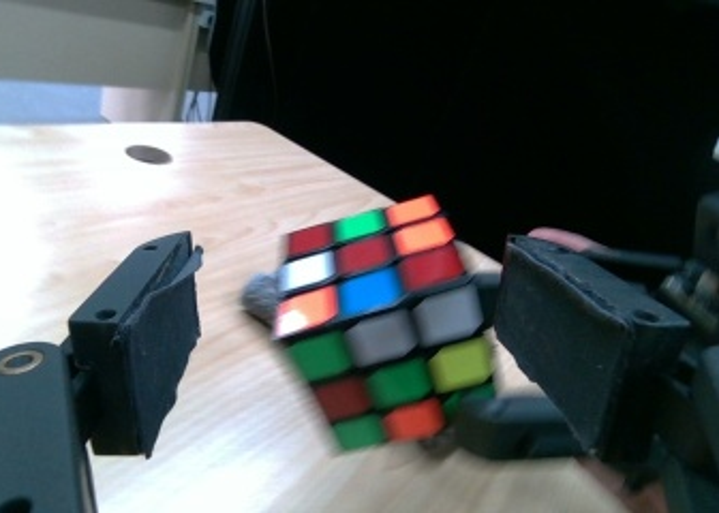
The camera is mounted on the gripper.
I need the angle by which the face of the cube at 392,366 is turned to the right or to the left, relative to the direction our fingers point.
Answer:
6° right
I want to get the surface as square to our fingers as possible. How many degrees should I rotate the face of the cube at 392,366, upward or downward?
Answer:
Turn it 4° up
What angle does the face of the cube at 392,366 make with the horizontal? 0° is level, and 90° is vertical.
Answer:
79°
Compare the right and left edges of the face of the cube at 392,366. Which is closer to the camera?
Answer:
Left
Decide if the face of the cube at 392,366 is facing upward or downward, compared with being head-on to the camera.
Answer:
Down
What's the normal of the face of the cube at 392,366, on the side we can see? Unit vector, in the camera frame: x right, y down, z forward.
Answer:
[0.21, 0.37, -0.91]
